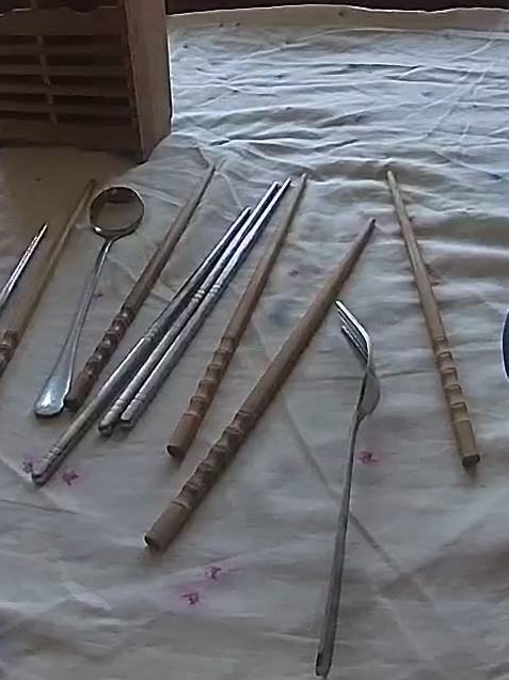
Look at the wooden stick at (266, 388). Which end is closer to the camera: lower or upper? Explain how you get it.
Ends: upper (373, 219); lower (150, 548)
Axis, lower to upper (right, down, forward): (0.44, -0.61, 0.66)
Result: The lower end.

